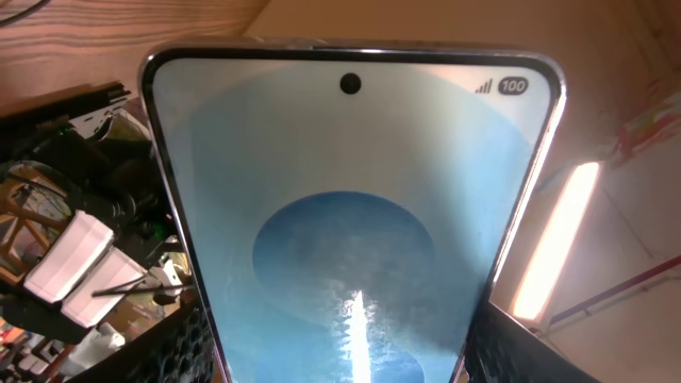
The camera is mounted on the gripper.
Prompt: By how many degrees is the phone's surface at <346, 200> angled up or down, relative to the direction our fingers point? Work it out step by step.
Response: Normal (right, down, forward): [-0.02, 0.51, -0.86]
Fingers: [0.00, -0.44, 0.90]
Result: Down by 5°.

